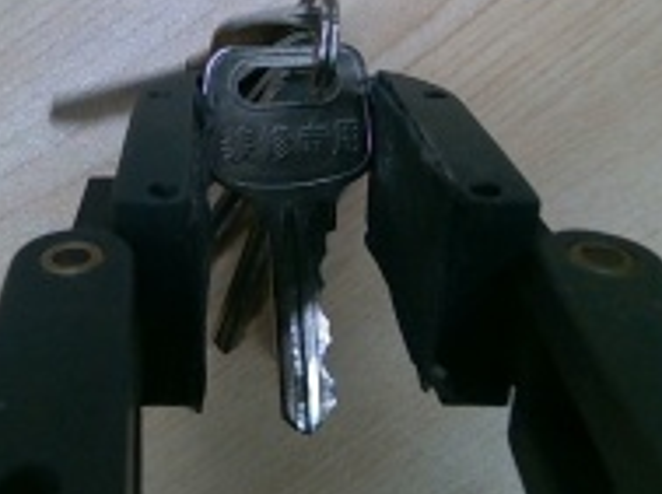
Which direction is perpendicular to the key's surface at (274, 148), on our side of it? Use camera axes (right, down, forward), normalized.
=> (0.18, 0.02, -0.98)
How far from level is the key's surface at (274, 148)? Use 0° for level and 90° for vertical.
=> 7°
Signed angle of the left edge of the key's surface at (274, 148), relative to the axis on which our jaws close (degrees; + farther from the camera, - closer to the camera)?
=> -2
